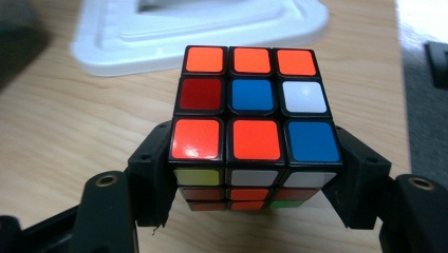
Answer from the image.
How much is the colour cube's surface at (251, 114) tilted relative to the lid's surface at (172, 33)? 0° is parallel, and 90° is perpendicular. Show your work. Normal (right, down, forward): [0.01, -0.51, -0.86]
Other normal: [-0.02, -0.53, -0.85]
Result: 2 deg
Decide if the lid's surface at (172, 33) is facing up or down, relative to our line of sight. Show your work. Normal (right, down, forward): [-0.02, -0.53, -0.85]
Result: Up
